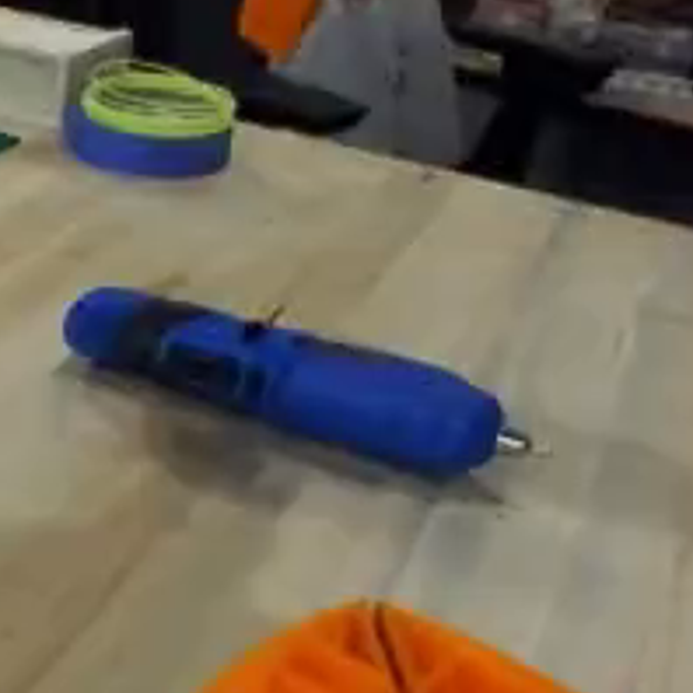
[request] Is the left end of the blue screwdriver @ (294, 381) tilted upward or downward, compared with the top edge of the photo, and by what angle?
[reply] Upward by 17°.
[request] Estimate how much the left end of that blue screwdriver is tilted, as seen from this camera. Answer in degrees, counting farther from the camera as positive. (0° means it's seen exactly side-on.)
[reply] 15
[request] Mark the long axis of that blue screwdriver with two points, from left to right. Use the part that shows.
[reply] (67, 310) and (531, 455)
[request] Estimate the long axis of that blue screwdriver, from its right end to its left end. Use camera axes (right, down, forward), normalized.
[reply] x=-0.93, y=-0.30, z=0.22
